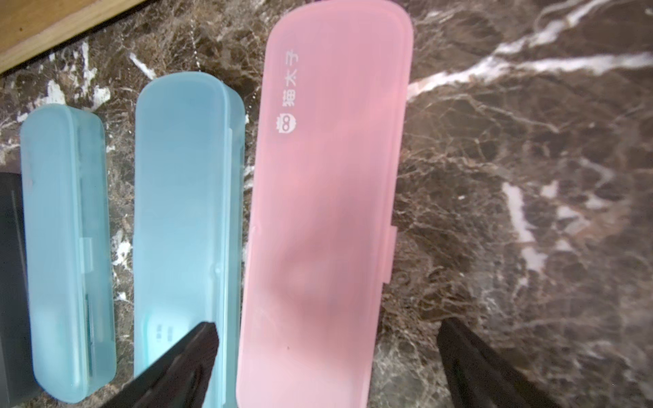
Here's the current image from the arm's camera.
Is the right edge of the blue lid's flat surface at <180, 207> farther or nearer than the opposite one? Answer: nearer
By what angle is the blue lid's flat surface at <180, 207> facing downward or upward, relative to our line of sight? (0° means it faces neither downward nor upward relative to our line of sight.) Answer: down by 3 degrees
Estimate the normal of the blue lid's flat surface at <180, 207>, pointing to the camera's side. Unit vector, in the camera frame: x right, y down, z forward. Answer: x=-0.27, y=0.03, z=-0.96
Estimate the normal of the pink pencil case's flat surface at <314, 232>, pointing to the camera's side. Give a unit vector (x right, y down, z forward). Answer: x=-0.25, y=0.00, z=-0.97
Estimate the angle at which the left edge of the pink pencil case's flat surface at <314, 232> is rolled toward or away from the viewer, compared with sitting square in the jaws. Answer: away by 15 degrees
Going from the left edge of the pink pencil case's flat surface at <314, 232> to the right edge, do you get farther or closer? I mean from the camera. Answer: closer
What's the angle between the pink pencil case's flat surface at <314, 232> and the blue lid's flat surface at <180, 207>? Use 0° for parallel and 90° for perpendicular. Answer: 2 degrees
